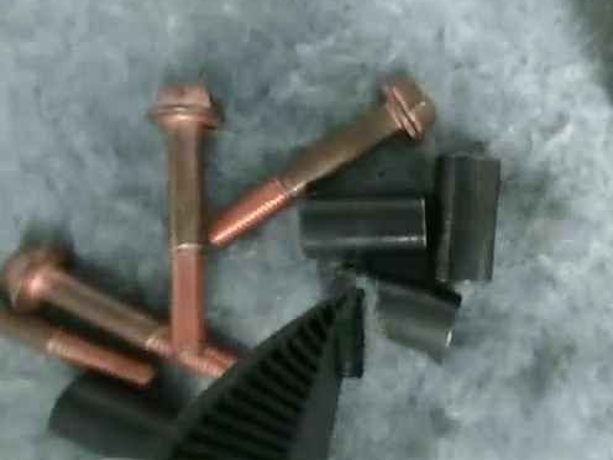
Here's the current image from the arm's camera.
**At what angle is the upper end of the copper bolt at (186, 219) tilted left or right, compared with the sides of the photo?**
Left by 1 deg

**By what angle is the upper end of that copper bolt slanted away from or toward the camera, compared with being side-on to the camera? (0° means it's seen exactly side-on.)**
Away by 5 deg

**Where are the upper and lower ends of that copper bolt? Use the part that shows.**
(184, 85) and (187, 355)

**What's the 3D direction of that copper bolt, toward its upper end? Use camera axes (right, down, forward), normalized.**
(-0.04, -1.00, 0.05)

